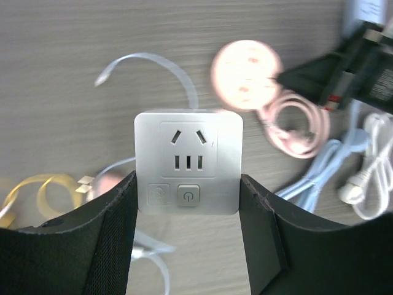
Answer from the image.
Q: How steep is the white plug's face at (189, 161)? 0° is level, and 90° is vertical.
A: 16°.
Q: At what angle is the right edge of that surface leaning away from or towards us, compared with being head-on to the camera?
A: 6° towards.
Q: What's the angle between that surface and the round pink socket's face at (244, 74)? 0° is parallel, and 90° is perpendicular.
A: 16°.
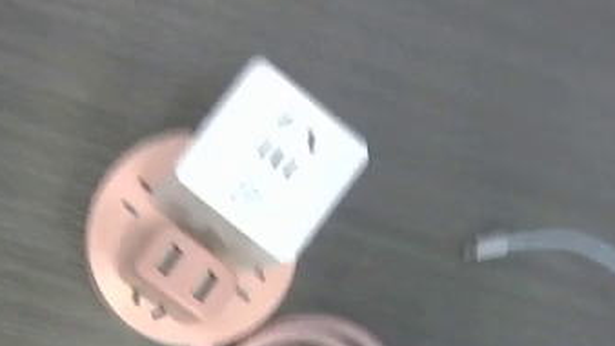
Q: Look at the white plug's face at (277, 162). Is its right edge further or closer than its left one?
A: Further.
